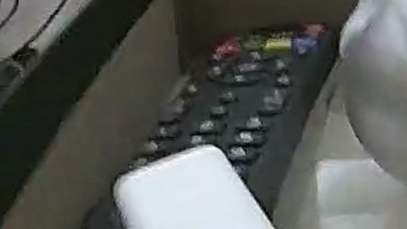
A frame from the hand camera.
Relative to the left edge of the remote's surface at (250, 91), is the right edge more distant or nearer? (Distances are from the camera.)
nearer
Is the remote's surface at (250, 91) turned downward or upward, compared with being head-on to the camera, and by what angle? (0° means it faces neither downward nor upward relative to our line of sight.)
up by 69°
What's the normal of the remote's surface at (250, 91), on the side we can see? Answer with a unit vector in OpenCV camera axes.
x=-0.19, y=-0.91, z=-0.37
